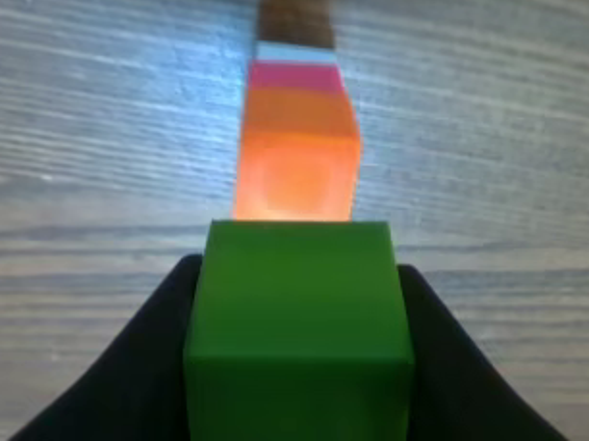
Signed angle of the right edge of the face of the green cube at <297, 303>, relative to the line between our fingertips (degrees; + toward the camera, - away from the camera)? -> -6
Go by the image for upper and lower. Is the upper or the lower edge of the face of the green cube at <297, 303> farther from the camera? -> The upper edge
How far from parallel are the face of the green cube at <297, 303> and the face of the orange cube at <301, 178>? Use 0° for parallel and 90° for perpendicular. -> 73 degrees
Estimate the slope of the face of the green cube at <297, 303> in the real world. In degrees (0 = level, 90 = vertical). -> 80 degrees
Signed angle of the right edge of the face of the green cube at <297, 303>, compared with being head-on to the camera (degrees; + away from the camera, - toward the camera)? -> 5
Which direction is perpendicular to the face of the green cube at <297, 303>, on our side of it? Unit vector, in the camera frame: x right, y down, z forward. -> (0.06, -0.73, -0.68)
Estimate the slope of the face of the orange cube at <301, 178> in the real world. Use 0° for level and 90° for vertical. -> 8 degrees
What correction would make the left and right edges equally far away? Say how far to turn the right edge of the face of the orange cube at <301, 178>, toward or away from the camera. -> 0 degrees
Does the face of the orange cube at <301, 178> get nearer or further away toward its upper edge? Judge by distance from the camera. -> Nearer
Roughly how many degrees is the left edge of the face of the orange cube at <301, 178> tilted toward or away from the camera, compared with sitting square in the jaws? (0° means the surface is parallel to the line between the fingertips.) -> Toward the camera by 4 degrees
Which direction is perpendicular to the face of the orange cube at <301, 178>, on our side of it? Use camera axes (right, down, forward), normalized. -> (-0.01, 0.44, -0.90)
